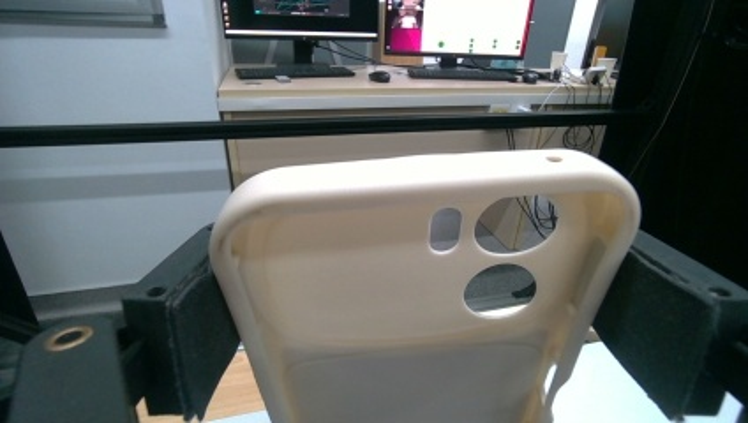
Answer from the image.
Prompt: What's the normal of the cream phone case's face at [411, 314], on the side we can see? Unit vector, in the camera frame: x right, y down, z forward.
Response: [0.10, 0.44, -0.89]

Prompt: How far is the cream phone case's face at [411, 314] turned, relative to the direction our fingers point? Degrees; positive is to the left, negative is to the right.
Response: -6

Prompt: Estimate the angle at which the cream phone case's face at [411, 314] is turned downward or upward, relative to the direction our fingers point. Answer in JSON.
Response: {"direction": "down", "degrees": 9}

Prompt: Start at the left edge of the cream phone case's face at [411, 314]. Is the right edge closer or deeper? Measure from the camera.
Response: deeper

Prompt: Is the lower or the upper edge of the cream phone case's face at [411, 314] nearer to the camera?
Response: the upper edge

